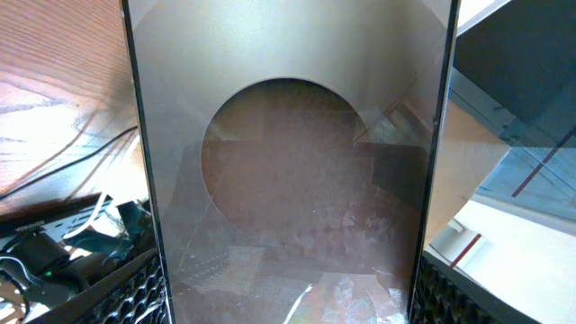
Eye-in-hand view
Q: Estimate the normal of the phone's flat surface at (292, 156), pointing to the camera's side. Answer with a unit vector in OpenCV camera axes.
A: x=-0.03, y=0.29, z=-0.96
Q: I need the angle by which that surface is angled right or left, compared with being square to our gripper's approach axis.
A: 1 deg left
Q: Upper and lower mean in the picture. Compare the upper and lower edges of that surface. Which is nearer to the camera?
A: the upper edge
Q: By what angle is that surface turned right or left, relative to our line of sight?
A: 1 deg left
